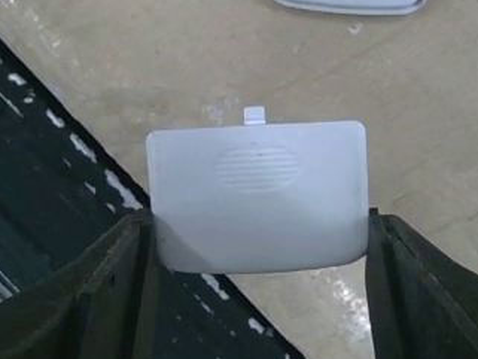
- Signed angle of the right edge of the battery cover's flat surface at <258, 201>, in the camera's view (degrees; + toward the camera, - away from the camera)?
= 2
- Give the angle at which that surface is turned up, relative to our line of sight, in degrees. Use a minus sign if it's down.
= -15
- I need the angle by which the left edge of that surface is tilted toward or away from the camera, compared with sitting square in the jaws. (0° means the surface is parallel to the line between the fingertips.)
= 1° away from the camera
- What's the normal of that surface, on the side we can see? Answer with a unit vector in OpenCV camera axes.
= (-0.06, 0.23, -0.97)
